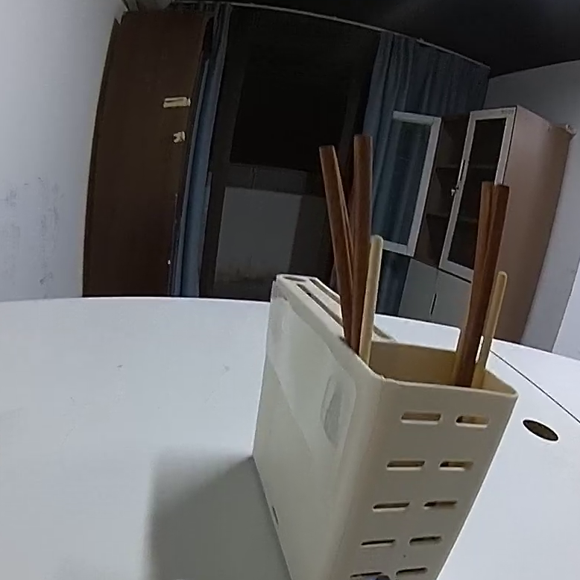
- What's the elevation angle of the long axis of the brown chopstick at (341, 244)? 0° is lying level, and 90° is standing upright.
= 70°
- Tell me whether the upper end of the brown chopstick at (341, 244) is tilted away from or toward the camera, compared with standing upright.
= away from the camera
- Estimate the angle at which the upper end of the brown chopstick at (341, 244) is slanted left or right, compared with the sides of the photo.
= left by 7°
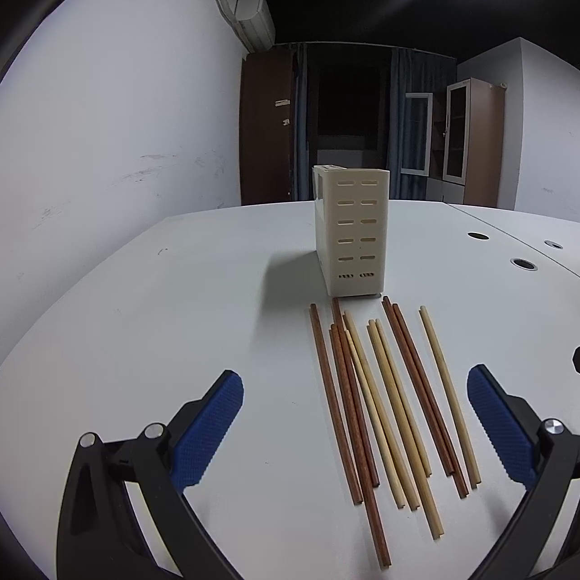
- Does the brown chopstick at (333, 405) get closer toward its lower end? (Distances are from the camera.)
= yes
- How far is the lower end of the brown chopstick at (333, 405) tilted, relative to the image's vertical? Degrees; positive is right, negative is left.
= 13
